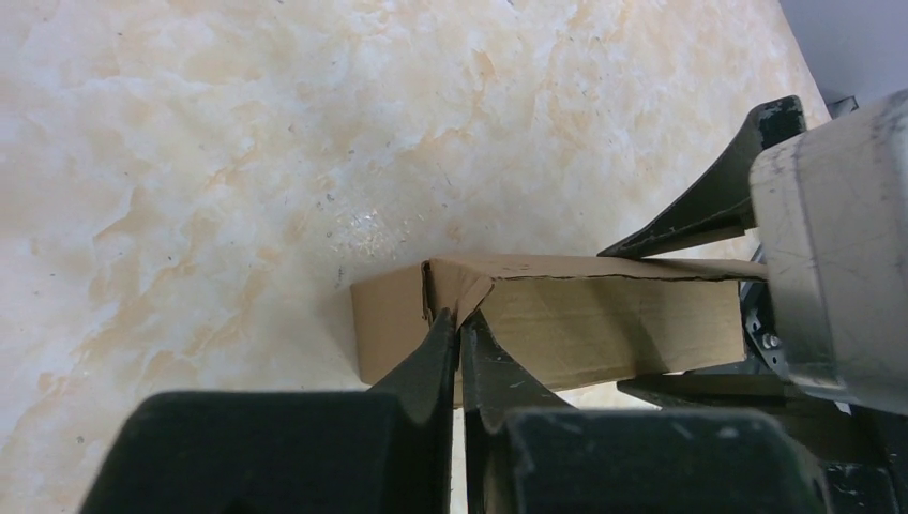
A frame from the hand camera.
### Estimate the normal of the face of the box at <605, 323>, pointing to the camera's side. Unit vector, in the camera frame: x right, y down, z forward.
(0.44, 0.05, -0.90)

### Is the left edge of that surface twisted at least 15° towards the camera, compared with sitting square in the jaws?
yes

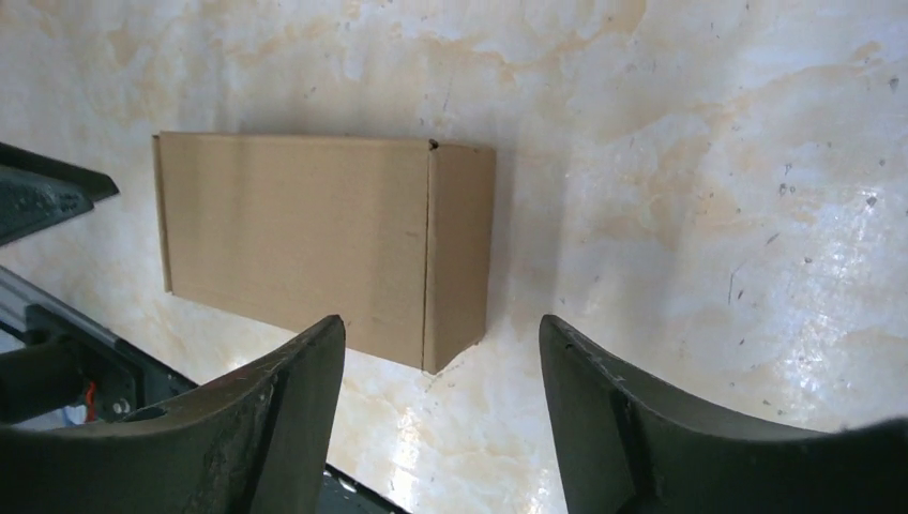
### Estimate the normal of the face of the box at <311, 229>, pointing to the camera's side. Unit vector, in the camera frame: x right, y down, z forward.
(-0.47, 0.17, -0.87)

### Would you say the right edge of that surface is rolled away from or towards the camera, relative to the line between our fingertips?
towards the camera

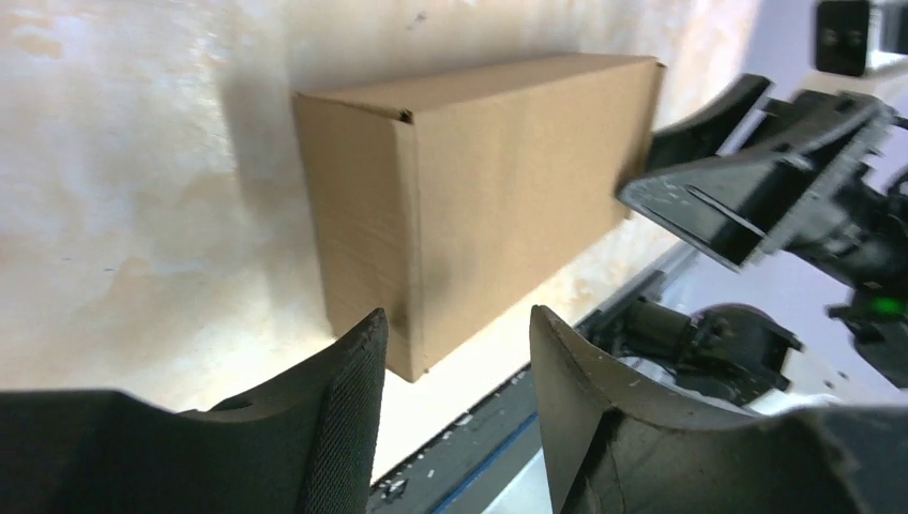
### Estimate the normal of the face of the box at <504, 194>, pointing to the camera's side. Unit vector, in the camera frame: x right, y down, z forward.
(0.74, 0.33, -0.59)

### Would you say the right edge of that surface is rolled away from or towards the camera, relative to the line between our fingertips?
away from the camera

